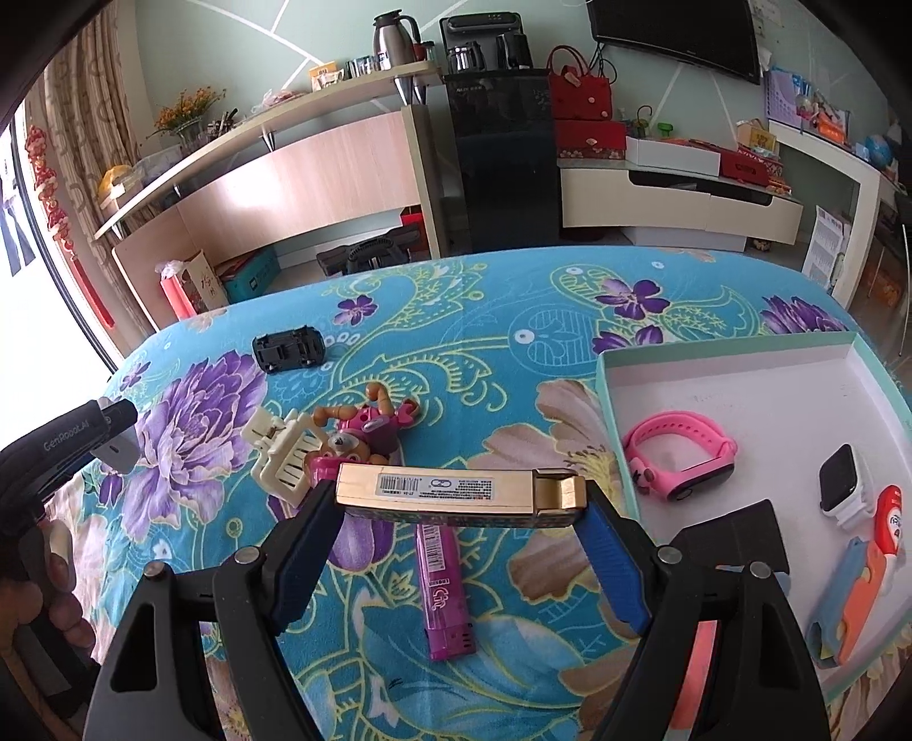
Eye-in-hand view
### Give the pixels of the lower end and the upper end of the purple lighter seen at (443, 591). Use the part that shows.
(454, 658) and (433, 522)

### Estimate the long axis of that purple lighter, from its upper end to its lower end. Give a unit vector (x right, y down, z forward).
[0.15, 0.65, -0.74]

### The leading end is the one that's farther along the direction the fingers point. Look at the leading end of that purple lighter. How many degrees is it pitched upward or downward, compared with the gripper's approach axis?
30° up

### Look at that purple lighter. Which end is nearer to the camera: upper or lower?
Lower

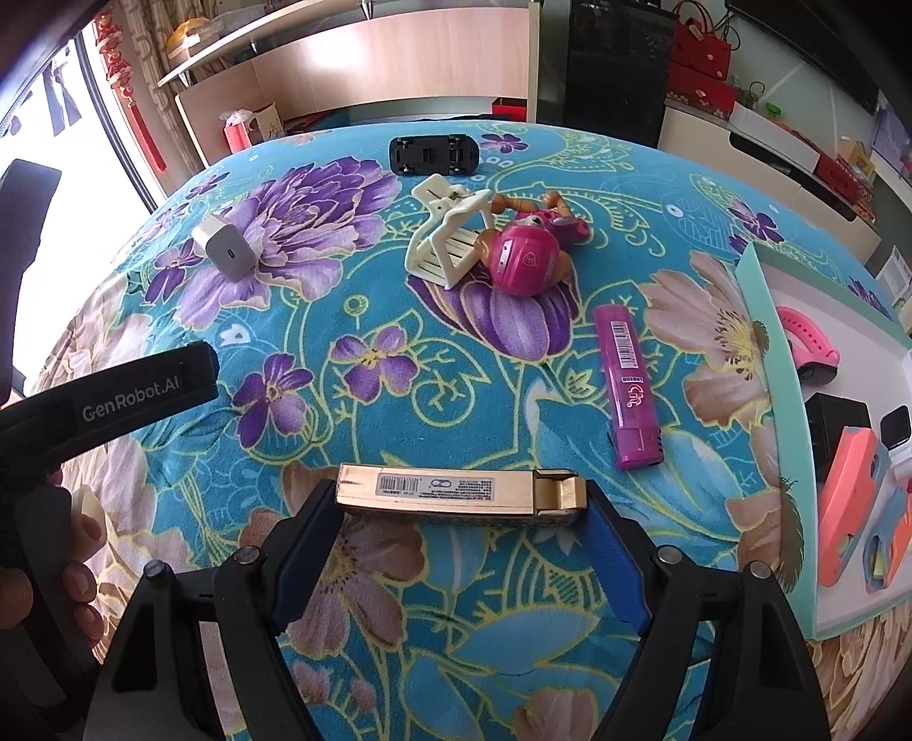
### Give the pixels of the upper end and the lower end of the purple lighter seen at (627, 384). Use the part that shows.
(607, 303) and (641, 467)

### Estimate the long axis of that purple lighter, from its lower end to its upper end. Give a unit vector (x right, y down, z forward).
[0.06, -0.84, 0.54]

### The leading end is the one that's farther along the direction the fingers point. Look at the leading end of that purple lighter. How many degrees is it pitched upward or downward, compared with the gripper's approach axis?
46° up

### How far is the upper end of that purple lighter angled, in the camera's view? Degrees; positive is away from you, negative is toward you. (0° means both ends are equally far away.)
30

